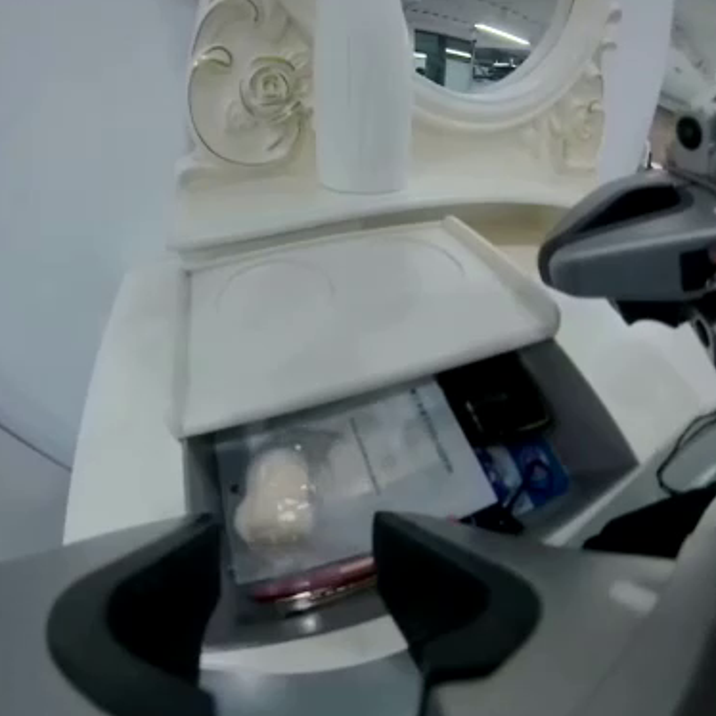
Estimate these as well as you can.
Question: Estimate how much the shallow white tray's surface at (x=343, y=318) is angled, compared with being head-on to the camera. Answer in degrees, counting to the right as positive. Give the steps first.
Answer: Normal (right, down, forward): [0.07, -0.63, -0.78]
Result: 2

